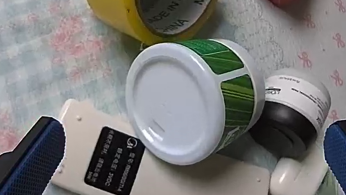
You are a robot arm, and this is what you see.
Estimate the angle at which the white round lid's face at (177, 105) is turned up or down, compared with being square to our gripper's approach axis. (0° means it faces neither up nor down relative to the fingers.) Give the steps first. Normal (right, down, forward): x=-0.67, y=0.25, z=-0.70
Fingers: x=0.06, y=-0.46, z=0.89
Result: Up by 8 degrees
